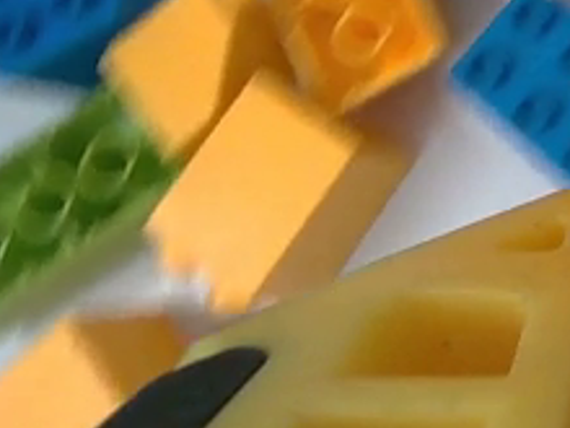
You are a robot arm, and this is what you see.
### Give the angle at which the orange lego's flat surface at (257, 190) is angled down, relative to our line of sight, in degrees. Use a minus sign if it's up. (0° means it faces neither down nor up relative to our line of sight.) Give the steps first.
Normal (right, down, forward): x=-0.49, y=-0.05, z=-0.87
Result: -5

